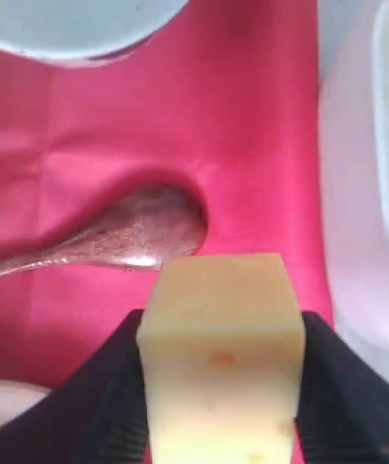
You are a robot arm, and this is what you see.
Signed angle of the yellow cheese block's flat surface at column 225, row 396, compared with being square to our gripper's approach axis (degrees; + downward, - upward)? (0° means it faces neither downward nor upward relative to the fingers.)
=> 7
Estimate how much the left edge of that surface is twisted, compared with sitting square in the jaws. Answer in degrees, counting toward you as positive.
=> 1
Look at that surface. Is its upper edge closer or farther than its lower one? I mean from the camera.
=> Closer
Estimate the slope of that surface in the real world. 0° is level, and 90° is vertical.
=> 36 degrees
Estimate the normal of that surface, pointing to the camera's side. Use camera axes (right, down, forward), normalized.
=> x=-0.02, y=0.50, z=-0.87
